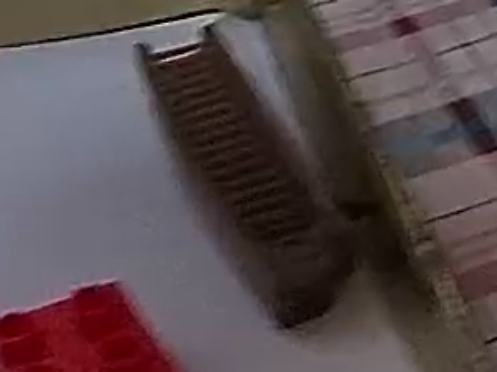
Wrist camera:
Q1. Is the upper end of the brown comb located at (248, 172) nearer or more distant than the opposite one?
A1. More distant

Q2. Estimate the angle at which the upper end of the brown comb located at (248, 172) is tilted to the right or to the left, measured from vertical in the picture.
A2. 30° left

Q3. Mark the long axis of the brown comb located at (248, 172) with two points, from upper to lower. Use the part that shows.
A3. (169, 31) and (329, 311)

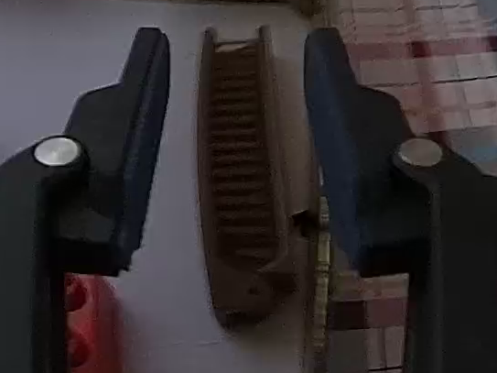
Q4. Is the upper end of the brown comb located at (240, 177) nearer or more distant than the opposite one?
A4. More distant

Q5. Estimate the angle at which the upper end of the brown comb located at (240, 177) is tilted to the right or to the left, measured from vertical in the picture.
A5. 5° left

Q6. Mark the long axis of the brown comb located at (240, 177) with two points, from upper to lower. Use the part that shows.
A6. (228, 28) and (253, 324)

